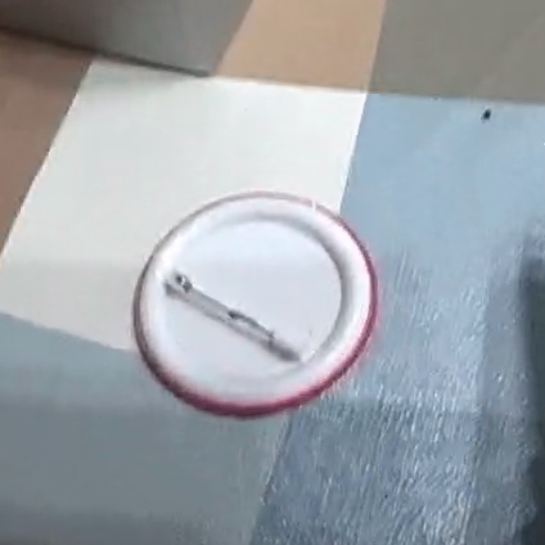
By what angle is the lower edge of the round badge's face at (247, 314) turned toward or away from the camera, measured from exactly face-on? 22° toward
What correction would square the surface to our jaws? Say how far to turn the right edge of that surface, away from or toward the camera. turn it 8° away from the camera
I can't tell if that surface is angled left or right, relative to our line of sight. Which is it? left
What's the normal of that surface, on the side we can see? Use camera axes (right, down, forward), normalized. x=-0.14, y=-0.41, z=-0.90
